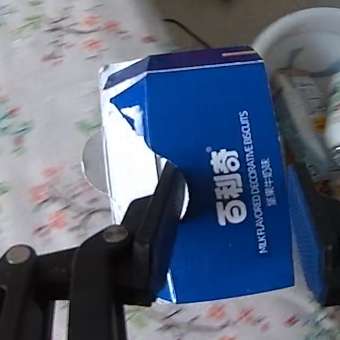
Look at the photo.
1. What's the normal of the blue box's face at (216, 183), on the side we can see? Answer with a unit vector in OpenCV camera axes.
[-0.08, 0.07, -0.99]
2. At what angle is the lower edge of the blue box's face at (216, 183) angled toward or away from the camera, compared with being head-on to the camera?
Away by 6 degrees.
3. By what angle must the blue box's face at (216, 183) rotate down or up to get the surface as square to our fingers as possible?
Turn it down by 25 degrees.
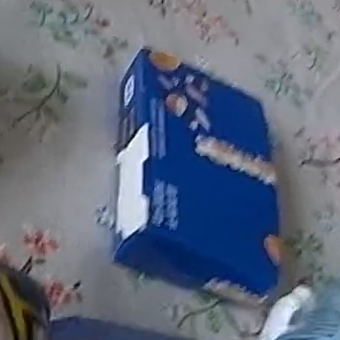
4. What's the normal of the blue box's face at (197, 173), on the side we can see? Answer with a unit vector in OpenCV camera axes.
[0.49, -0.54, -0.68]
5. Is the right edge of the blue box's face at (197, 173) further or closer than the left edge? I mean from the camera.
Further.
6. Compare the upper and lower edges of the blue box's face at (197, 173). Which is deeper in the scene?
Upper.
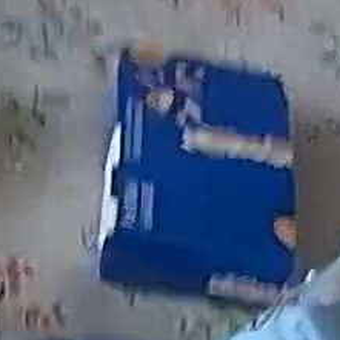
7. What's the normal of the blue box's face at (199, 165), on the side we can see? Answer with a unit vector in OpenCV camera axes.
[0.21, -0.69, -0.70]
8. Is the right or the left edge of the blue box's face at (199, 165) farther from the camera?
Right.
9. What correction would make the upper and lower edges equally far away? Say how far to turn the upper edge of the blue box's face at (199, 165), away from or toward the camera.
Turn it toward the camera by 45 degrees.
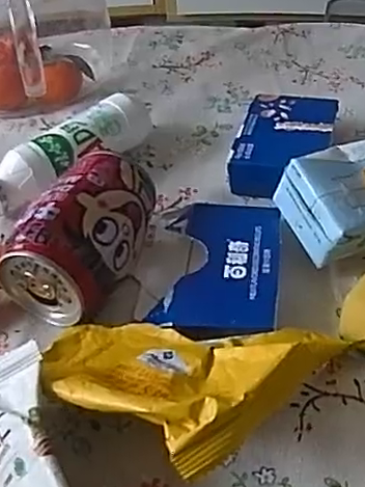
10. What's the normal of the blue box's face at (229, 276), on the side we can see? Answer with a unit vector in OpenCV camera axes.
[-0.09, -0.76, -0.64]
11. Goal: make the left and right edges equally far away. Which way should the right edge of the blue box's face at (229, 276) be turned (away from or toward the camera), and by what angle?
Turn it away from the camera by 3 degrees.
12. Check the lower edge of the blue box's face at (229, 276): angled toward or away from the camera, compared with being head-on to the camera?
Toward.
